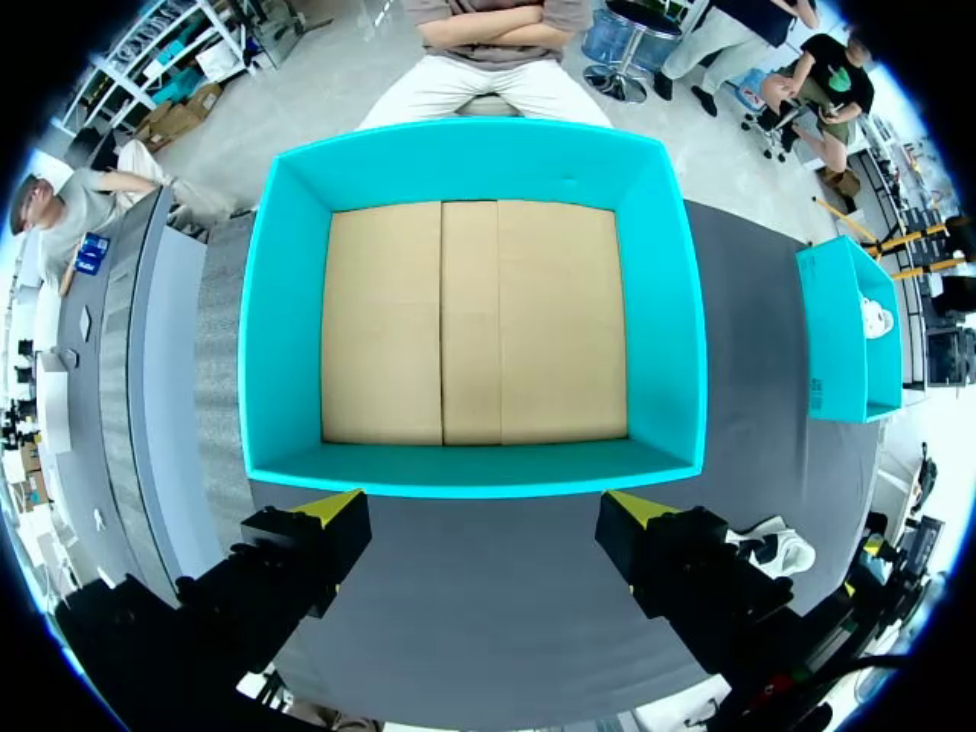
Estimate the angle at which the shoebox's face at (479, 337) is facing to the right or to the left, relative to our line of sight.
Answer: 0 degrees.
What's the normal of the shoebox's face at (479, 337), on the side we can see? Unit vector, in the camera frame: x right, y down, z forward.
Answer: [0.02, -0.03, -1.00]
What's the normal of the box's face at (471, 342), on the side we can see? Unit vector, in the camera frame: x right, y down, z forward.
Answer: [0.02, -0.03, -1.00]
